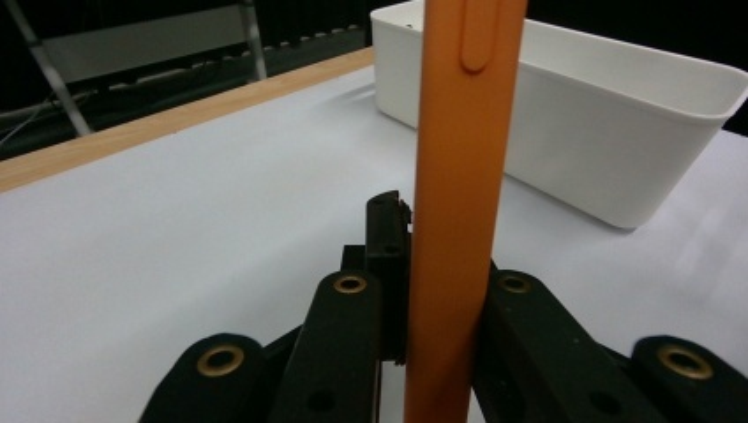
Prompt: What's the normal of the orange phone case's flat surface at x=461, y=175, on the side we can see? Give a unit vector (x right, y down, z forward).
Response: x=-0.03, y=0.38, z=-0.93

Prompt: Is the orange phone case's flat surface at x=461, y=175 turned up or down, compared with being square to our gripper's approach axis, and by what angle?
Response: 5° down

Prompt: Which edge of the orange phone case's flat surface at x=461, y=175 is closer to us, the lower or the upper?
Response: upper

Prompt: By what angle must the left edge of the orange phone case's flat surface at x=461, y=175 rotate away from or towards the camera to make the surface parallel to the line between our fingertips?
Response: turn it 2° towards the camera

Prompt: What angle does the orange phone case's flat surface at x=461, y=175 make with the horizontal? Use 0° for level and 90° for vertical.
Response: 70°

